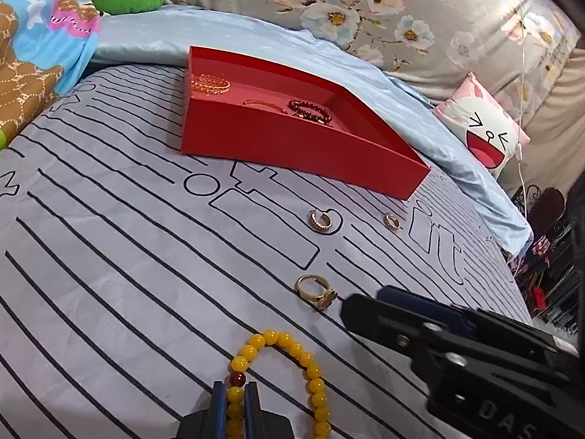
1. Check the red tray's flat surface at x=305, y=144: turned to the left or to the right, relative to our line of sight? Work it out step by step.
Normal (right, down, forward): (0.23, 0.73, -0.65)
Result: to the right
